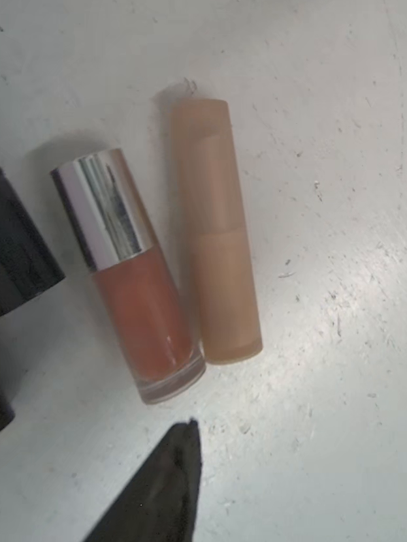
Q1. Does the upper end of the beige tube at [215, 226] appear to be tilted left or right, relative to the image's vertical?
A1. left

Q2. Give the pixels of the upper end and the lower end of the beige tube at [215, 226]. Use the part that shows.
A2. [195, 97] and [237, 361]

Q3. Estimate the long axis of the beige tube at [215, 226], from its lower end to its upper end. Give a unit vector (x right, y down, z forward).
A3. (-0.18, -0.98, -0.10)

